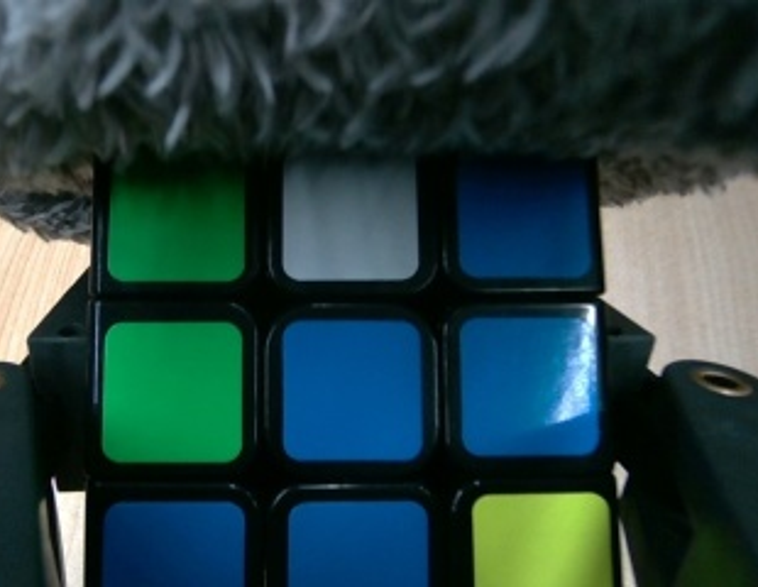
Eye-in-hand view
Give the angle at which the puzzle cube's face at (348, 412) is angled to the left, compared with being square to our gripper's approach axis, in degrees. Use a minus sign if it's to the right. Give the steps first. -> Normal (right, down, forward): [0.16, -0.05, -0.99]
Fingers: [-0.18, -0.30, 0.94]
Result: 2
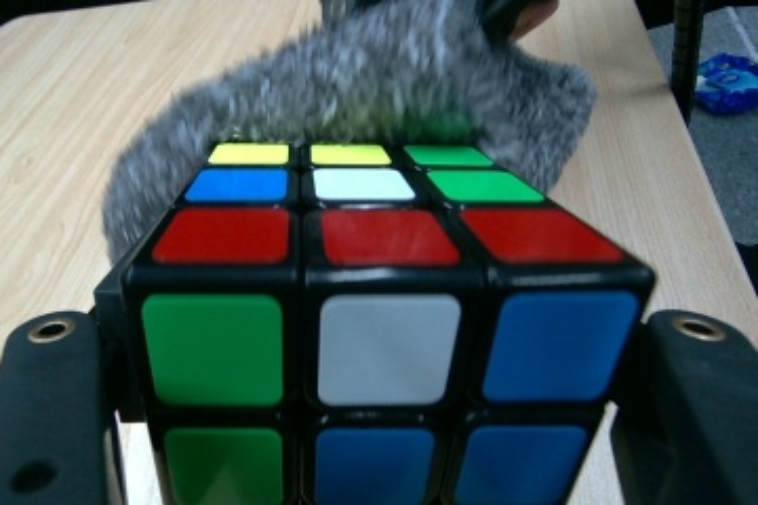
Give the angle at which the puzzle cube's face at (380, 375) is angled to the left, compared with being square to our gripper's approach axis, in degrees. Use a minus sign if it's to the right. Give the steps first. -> Normal (right, down, forward): [0.12, 0.43, -0.89]
Fingers: [-0.14, -0.30, 0.94]
Result: 1
